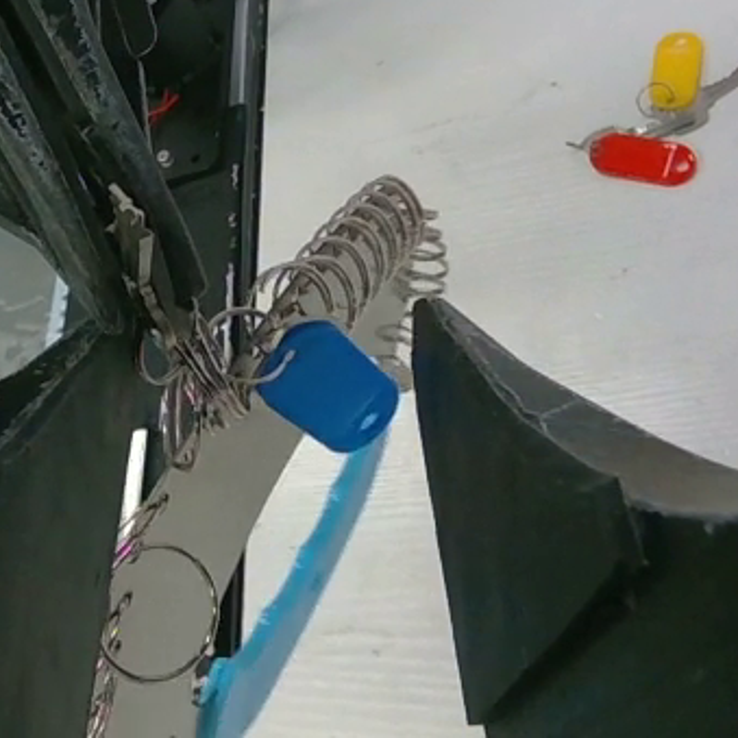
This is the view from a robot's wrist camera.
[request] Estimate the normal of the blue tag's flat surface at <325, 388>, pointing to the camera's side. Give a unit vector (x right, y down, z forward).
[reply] x=0.12, y=0.07, z=-0.99
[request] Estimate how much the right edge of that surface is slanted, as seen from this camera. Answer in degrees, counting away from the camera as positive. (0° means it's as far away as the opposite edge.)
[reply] 4
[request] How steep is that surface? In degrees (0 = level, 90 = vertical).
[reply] 36°
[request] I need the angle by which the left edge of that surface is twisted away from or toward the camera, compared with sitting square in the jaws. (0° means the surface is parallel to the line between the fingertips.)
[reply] toward by 1°
